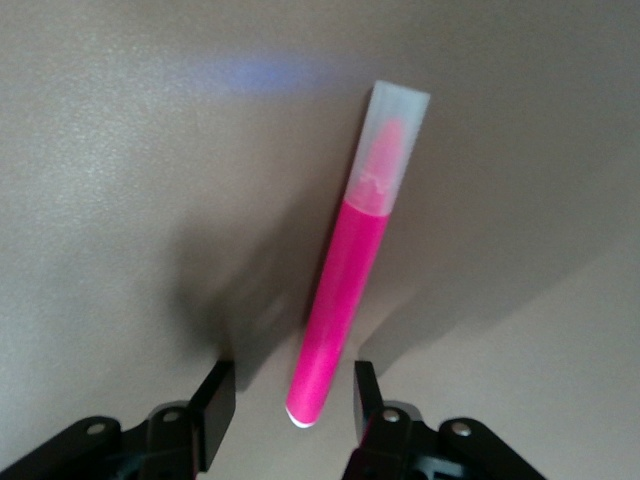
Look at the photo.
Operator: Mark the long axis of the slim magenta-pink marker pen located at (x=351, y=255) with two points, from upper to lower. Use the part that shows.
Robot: (x=407, y=88) and (x=294, y=425)
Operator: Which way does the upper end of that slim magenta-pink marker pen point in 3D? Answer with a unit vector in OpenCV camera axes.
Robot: [0.26, -0.89, -0.39]
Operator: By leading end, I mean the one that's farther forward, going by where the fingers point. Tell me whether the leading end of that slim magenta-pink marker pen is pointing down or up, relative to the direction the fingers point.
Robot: Down.
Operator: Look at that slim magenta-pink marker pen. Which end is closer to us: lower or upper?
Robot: Upper.
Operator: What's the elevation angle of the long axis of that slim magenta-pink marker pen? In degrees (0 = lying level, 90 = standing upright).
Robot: 2°.
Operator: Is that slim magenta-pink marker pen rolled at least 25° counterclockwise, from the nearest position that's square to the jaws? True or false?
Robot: False.
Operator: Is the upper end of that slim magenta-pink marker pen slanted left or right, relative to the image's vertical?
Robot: Right.
